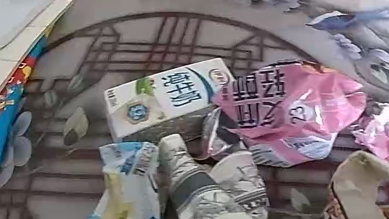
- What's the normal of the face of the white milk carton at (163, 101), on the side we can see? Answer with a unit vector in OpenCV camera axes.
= [0.04, -0.67, -0.74]
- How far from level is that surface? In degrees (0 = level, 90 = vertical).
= 2 degrees
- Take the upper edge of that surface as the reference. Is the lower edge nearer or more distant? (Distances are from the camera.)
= Nearer
